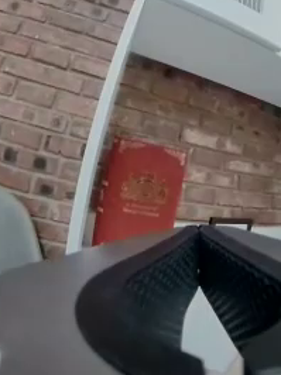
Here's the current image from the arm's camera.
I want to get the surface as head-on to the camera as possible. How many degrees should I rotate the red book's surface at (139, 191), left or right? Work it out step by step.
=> Normal (right, down, forward): x=0.13, y=0.18, z=-0.98
Result: Turn it left by 7 deg
